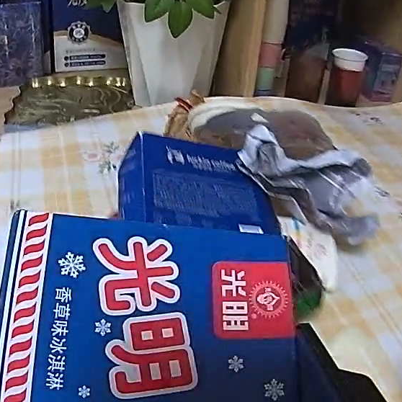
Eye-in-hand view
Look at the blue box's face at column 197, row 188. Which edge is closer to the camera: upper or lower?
lower
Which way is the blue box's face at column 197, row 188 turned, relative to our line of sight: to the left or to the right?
right
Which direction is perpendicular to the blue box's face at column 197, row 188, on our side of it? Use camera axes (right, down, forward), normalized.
x=0.36, y=-0.59, z=-0.72
